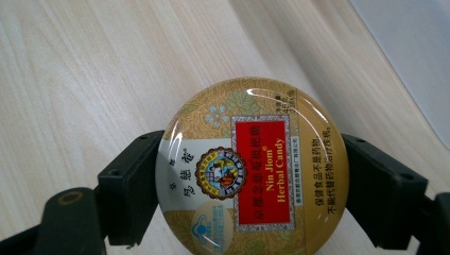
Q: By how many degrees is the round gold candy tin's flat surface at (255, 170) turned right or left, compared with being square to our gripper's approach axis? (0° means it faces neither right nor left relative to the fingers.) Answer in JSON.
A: {"direction": "right", "degrees": 1}
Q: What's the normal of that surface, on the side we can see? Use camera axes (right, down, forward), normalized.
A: [0.03, -0.11, -0.99]
